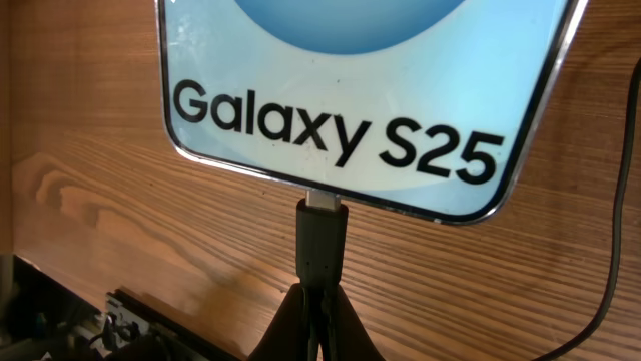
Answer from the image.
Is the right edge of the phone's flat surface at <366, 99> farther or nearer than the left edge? nearer
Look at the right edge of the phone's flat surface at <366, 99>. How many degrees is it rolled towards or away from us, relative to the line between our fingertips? towards by 17 degrees
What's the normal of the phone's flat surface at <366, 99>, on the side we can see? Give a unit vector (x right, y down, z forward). (-0.29, 0.28, -0.92)
